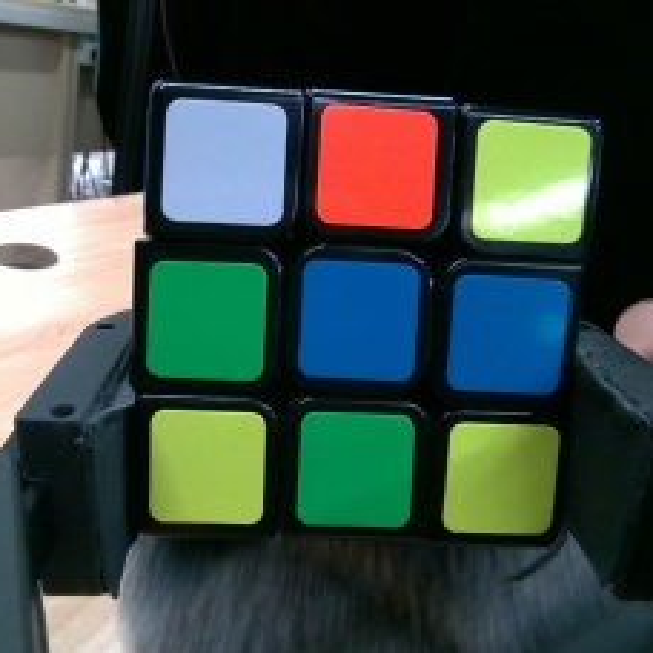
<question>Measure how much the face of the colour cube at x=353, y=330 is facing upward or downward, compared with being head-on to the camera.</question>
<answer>4 degrees down</answer>
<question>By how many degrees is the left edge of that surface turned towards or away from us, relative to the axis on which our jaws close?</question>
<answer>1 degree towards</answer>
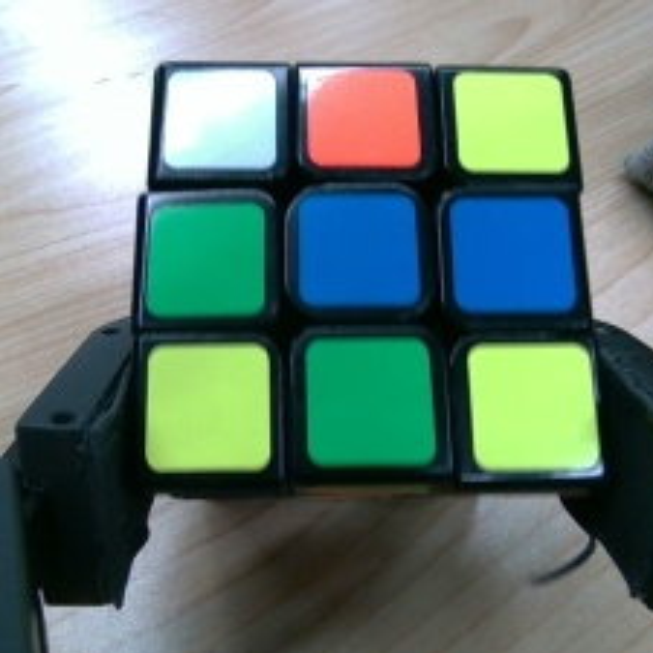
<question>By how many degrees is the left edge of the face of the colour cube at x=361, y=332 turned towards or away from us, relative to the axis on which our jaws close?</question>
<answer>1 degree away</answer>
